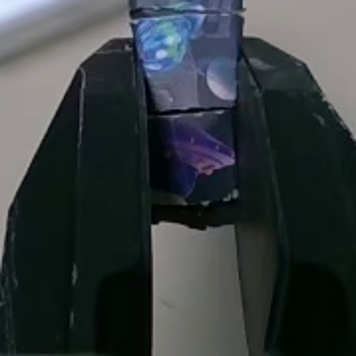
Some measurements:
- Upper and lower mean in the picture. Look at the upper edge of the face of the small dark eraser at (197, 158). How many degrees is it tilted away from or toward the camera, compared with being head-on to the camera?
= 4 degrees away.
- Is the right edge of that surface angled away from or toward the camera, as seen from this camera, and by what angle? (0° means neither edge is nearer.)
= 5 degrees away.
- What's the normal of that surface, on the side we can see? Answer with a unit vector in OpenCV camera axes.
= x=0.07, y=-0.04, z=-1.00
